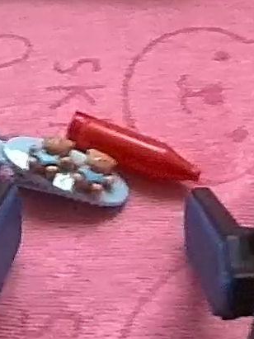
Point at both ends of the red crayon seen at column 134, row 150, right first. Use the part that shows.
column 198, row 179 and column 70, row 121

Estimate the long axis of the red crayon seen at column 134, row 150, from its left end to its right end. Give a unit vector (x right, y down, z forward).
x=0.88, y=0.41, z=-0.24

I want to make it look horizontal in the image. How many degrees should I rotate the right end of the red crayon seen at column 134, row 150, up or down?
turn it up by 24 degrees

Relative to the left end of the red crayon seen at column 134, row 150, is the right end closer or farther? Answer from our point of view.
closer

